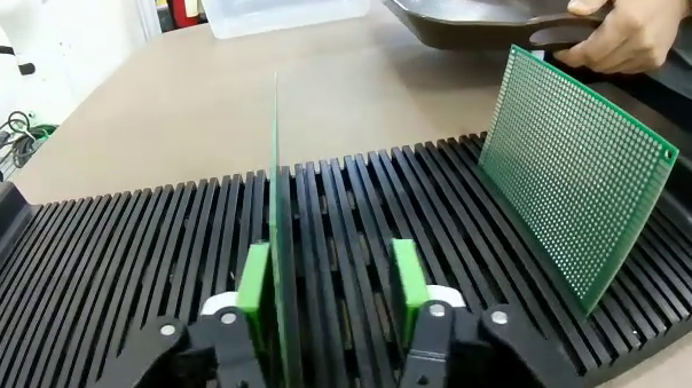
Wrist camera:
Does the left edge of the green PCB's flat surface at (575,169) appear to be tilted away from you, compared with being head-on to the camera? yep
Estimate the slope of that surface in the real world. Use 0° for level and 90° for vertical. 77 deg
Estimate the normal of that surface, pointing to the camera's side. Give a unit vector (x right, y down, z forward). x=-0.98, y=-0.03, z=-0.20
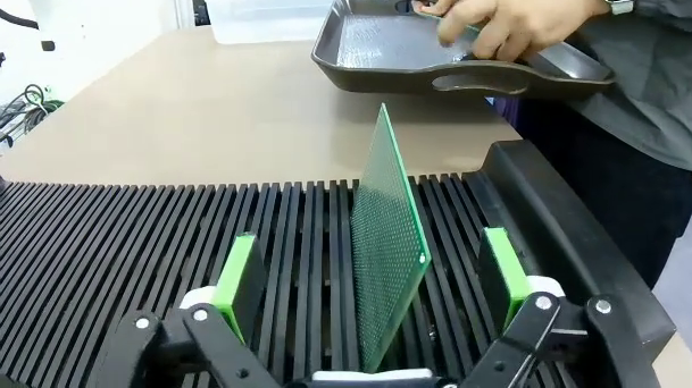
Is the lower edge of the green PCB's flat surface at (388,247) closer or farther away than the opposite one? closer
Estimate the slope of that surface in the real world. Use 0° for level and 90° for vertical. 77 deg
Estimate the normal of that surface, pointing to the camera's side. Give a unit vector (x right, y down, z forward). x=-0.98, y=-0.16, z=-0.14
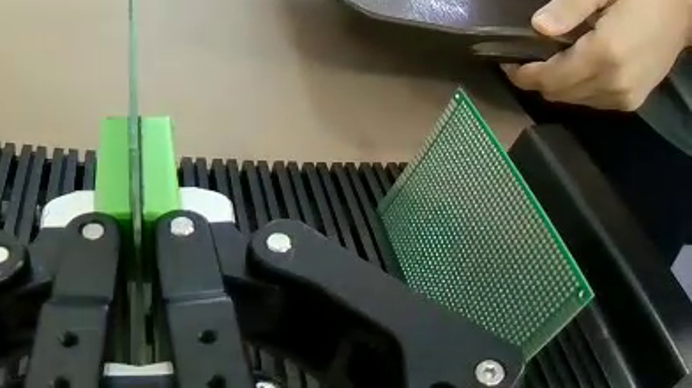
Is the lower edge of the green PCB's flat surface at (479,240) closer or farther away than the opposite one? closer
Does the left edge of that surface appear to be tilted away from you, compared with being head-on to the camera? yep
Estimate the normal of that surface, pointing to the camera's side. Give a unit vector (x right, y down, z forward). x=-0.84, y=-0.17, z=-0.51
